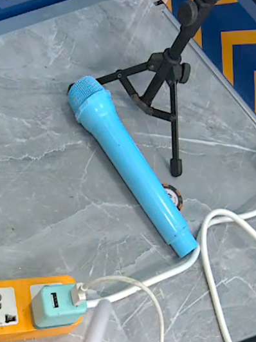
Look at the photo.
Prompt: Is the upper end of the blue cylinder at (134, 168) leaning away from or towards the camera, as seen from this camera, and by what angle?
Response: 11° away from the camera

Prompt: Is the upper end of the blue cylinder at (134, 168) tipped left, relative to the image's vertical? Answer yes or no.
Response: yes

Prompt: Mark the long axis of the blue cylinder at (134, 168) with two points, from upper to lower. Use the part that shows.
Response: (77, 81) and (189, 253)

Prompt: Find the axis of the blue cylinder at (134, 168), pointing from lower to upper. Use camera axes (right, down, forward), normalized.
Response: x=-0.56, y=-0.81, z=0.18

